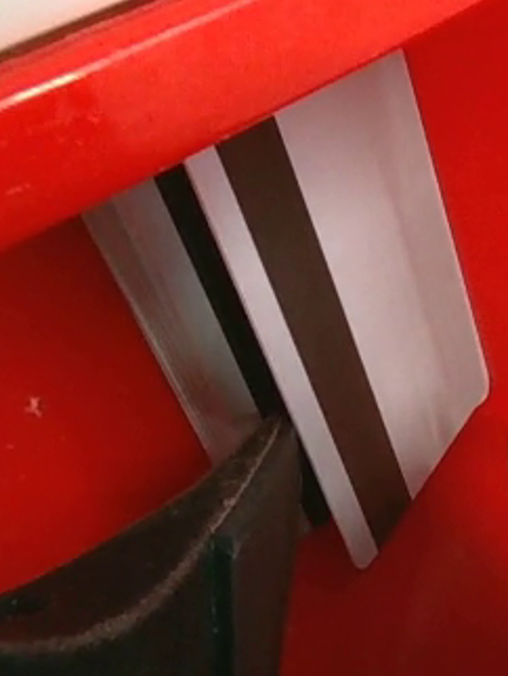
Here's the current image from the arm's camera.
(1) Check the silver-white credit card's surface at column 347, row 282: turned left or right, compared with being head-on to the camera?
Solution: right
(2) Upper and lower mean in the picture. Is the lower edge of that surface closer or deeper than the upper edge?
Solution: deeper
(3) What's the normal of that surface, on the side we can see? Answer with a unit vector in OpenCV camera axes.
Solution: [0.61, 0.20, -0.76]
